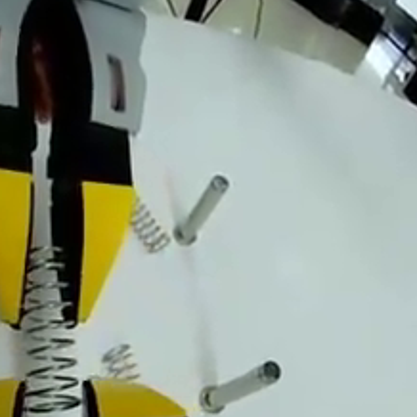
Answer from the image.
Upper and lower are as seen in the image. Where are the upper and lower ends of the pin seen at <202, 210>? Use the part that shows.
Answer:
<225, 177> and <178, 243>
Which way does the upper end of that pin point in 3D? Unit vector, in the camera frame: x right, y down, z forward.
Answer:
[0.45, -0.60, -0.66]
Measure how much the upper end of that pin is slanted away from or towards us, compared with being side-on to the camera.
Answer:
43° towards us
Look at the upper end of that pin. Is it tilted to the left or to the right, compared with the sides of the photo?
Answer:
to the right
